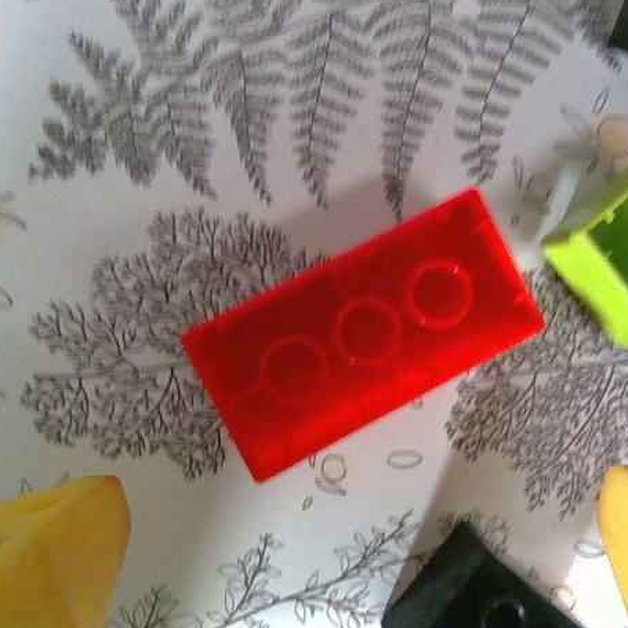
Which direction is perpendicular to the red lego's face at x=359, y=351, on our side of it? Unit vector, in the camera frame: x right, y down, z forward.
x=0.05, y=-0.03, z=-1.00
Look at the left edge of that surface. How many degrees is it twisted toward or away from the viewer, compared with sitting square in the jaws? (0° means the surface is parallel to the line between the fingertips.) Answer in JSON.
{"direction": "toward", "degrees": 7}
